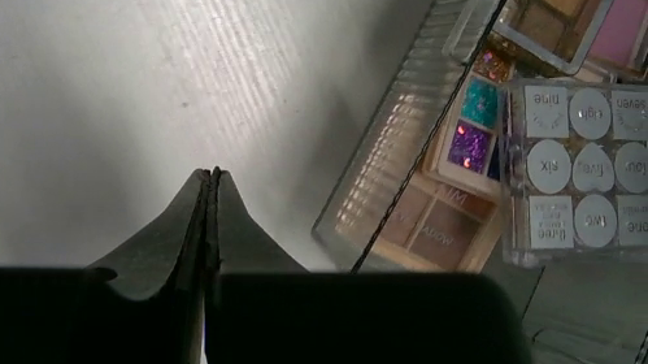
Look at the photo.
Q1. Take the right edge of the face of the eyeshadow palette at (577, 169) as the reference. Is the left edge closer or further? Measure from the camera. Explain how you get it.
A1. Normal (right, down, forward): [0.39, 0.02, -0.92]
Result: Closer.

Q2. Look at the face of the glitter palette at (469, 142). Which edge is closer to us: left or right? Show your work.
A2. Normal (right, down, forward): [0.45, 0.05, -0.89]
Result: Left.

